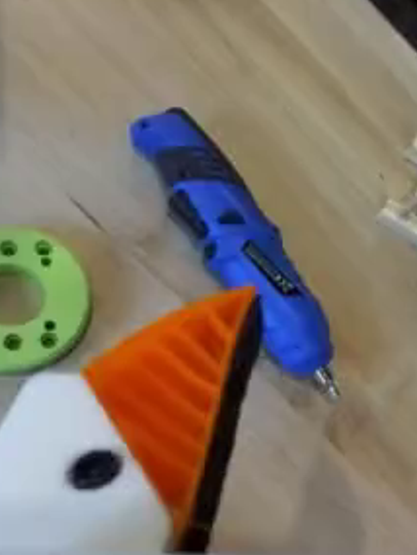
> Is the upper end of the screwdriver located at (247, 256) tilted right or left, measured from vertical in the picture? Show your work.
Ends: upper (149, 111); lower (338, 391)
Result: left
